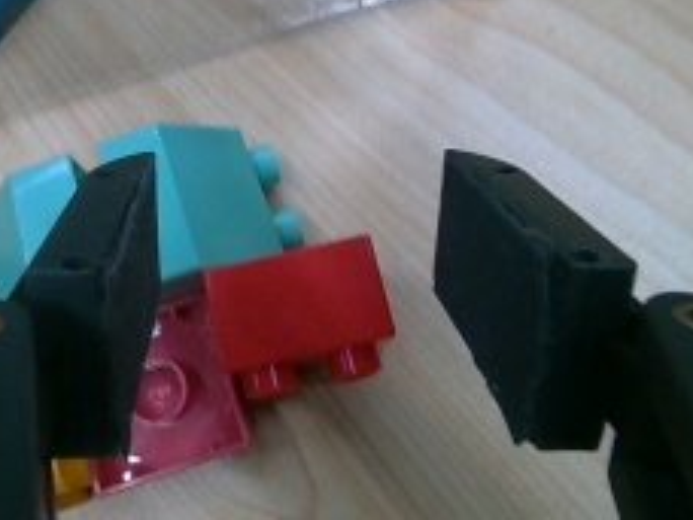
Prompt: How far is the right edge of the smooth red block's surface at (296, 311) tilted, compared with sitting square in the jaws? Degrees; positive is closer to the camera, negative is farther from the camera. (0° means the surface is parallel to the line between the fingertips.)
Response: 7

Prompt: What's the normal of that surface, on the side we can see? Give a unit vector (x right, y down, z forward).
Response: [0.04, -0.17, -0.99]

